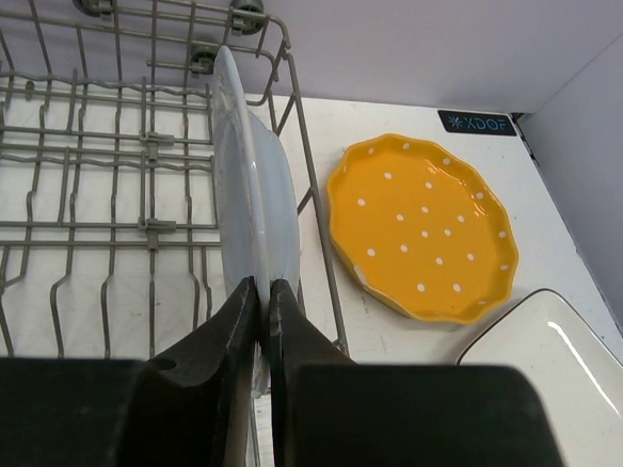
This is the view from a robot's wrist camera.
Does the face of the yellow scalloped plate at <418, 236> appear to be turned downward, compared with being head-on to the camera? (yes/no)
no

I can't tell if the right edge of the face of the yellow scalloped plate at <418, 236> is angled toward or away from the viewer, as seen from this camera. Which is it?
away

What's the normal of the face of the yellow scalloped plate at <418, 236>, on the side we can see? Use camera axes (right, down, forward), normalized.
(0.31, -0.45, -0.84)

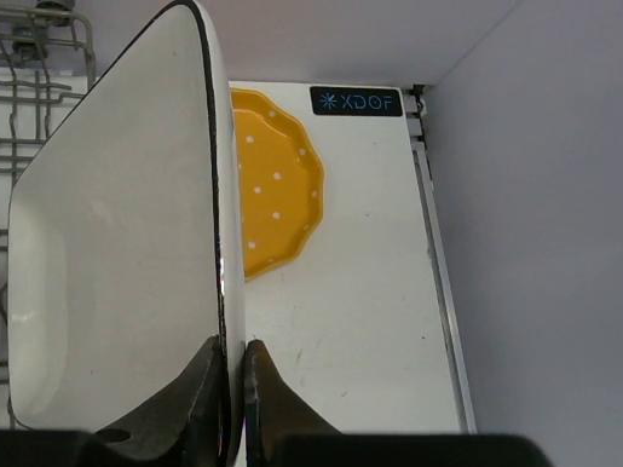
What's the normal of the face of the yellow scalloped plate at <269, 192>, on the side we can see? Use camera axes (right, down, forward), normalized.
(0.33, -0.27, -0.91)

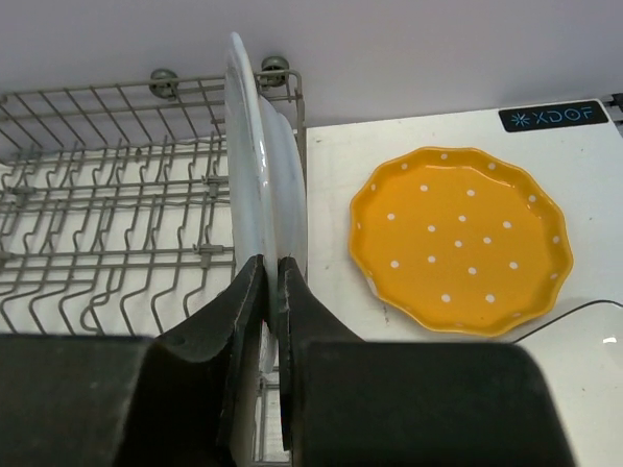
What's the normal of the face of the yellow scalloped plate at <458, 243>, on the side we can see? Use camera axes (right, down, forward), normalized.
(-0.08, -0.46, -0.89)

